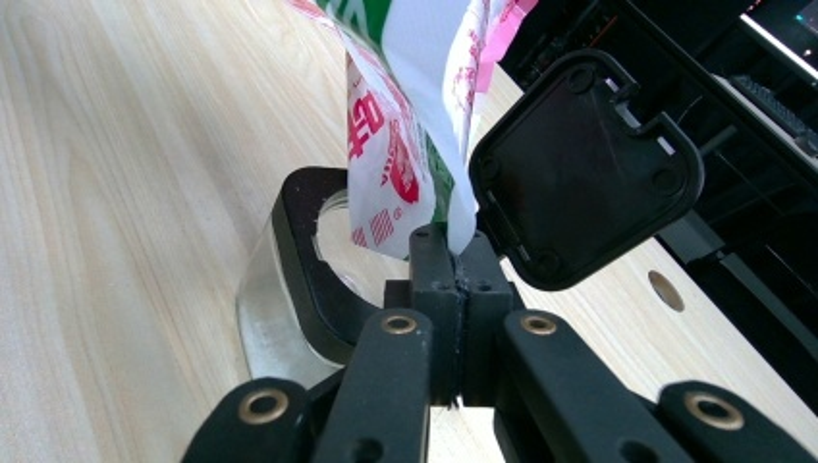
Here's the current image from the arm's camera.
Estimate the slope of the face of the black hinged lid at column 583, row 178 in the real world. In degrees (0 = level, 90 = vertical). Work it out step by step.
Normal (right, down, forward): x=-0.76, y=-0.06, z=-0.64
Up: x=0.49, y=-0.59, z=-0.64
Result: 86°
